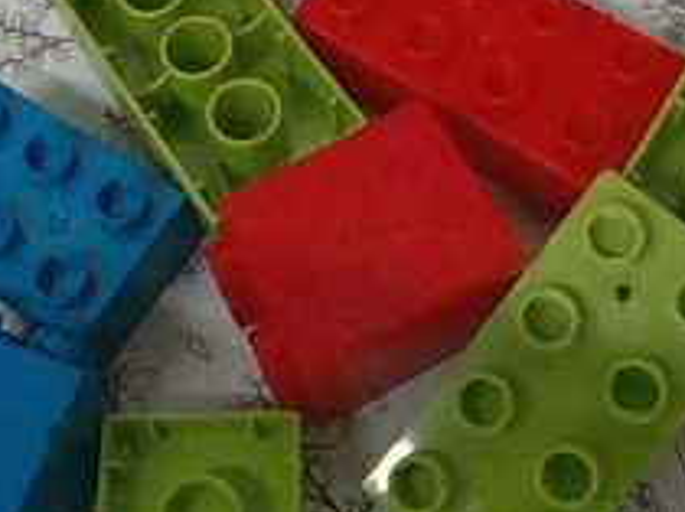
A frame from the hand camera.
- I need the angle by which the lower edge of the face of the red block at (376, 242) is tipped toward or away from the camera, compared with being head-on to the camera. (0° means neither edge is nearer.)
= Toward by 21 degrees.
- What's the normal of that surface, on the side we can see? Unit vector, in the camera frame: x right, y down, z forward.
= [-0.05, -0.34, -0.94]
